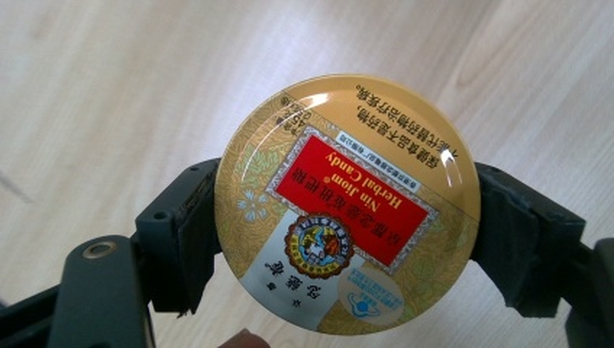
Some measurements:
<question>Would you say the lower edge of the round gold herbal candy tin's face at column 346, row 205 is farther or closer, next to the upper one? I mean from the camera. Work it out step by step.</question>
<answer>Normal (right, down, forward): (-0.08, 0.12, -0.99)
Result: Farther</answer>
